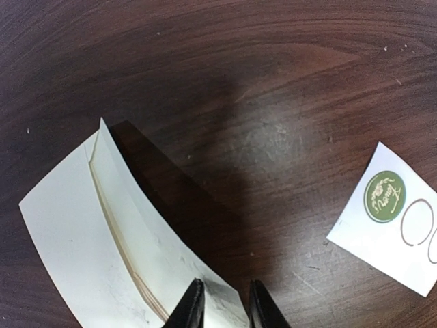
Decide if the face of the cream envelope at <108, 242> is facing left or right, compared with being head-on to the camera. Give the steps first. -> Normal (right, down, forward): (-0.13, -0.02, -0.99)
Result: left
